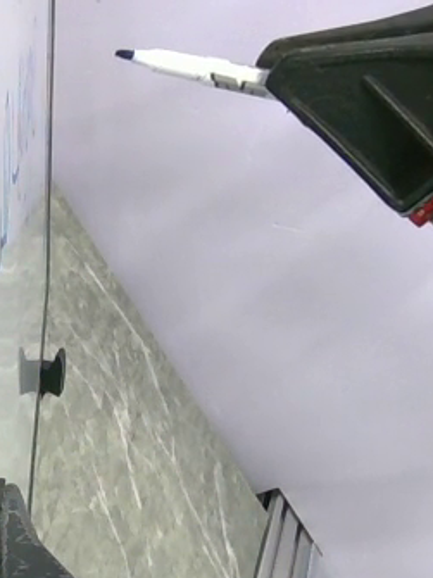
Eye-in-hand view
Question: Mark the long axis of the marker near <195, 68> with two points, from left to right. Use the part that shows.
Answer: <116, 51> and <275, 86>

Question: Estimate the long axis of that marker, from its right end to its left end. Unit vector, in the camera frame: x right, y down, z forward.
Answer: (-0.93, -0.22, -0.29)

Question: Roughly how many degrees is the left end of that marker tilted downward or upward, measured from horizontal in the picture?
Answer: 12° up

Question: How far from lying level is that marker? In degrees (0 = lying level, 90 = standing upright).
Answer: 36°

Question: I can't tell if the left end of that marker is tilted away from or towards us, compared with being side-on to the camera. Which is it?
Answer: towards

